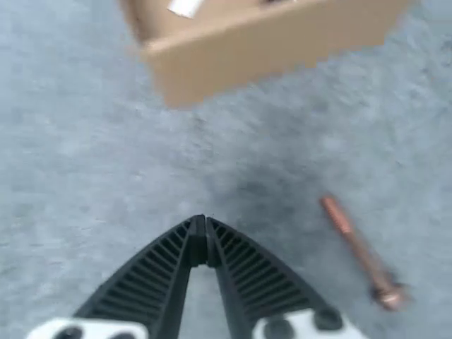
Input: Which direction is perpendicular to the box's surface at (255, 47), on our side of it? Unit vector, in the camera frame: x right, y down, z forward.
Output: x=0.34, y=0.89, z=-0.31
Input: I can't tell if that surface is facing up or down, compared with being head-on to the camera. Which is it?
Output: Down
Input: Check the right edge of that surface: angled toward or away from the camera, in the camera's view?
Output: Away from the camera
